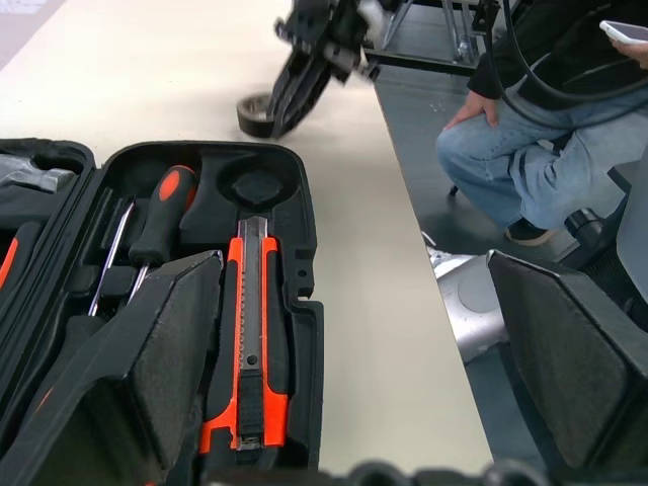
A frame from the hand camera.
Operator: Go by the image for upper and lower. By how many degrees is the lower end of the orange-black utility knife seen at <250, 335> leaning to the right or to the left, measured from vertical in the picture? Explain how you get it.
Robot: Ends: lower <244, 469>; upper <256, 216>
Result: Left by 3°.
